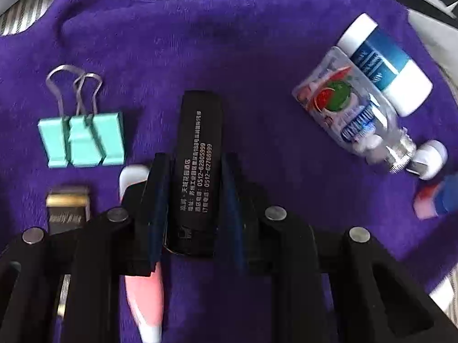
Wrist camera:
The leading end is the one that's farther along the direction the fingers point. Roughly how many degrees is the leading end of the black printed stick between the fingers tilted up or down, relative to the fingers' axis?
Up by 44°
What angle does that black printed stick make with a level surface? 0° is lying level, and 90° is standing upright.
1°
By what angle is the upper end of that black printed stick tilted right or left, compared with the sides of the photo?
Right by 4°
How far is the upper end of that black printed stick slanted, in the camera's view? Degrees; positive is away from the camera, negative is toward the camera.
15
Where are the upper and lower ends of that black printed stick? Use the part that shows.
(x=203, y=90) and (x=191, y=256)
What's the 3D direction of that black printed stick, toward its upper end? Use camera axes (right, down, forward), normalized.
[0.03, -0.97, 0.25]
